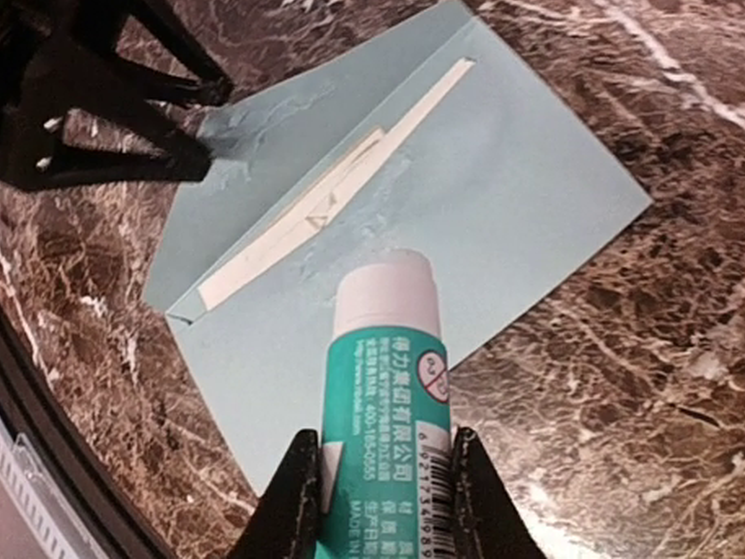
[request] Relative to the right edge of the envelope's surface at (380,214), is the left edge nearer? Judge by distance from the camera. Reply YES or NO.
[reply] NO
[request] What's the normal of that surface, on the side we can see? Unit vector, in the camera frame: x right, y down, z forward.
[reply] [-0.44, -0.03, -0.90]
